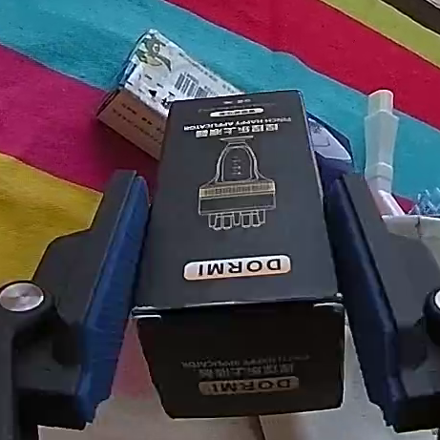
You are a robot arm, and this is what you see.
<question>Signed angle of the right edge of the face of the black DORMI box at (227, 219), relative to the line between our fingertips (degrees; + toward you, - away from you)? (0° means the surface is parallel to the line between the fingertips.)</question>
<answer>7</answer>
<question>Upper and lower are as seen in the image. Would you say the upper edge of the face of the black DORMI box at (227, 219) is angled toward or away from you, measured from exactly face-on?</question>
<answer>Away from me.</answer>
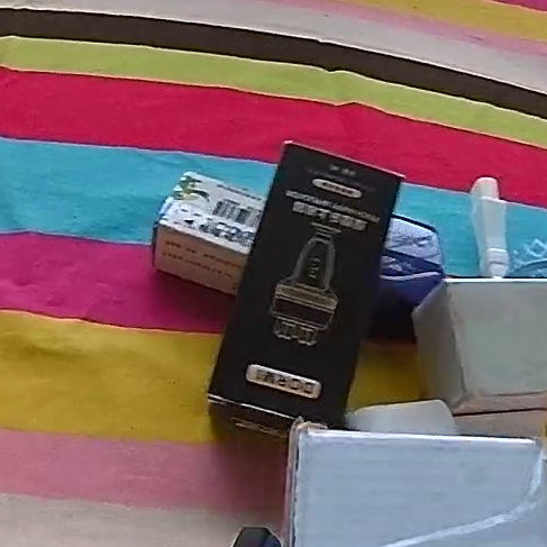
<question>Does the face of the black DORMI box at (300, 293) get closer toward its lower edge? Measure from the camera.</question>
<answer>Yes.</answer>
